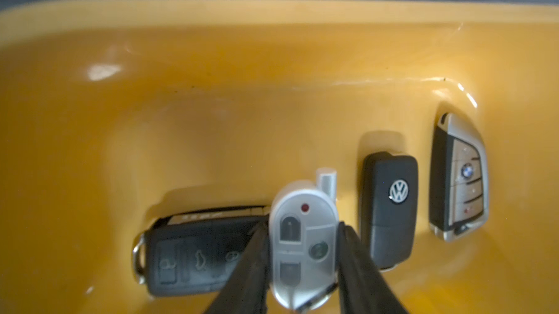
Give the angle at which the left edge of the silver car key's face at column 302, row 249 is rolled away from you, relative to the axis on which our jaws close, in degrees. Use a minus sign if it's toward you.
-2
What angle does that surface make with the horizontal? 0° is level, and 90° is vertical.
12 degrees
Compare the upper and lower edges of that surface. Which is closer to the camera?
upper
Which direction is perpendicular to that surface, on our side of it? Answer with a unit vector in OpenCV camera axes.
x=-0.07, y=0.18, z=-0.98
